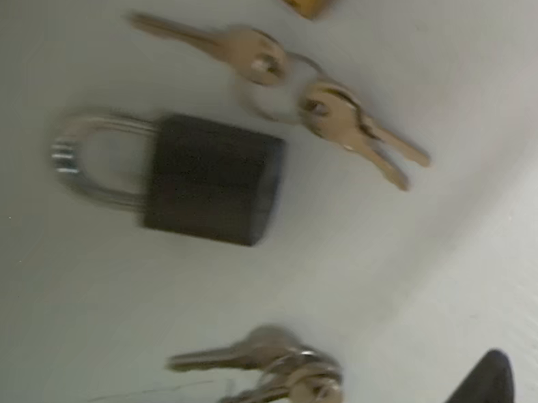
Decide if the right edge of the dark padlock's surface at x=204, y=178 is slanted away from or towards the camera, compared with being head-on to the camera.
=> towards
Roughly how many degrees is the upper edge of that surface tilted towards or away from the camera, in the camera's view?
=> 19° towards
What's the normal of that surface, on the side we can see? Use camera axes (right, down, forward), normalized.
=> [-0.39, 0.33, -0.86]
